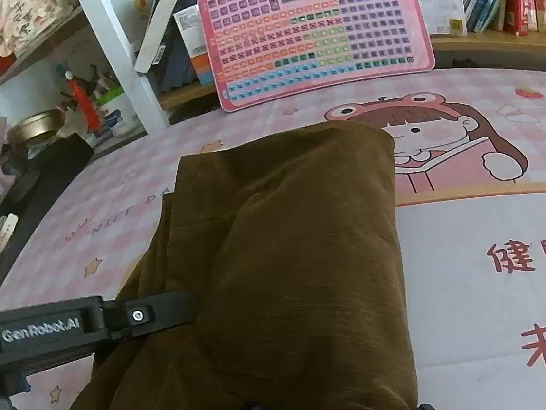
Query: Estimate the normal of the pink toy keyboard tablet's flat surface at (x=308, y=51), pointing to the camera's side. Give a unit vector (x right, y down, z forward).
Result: x=-0.19, y=0.19, z=-0.96
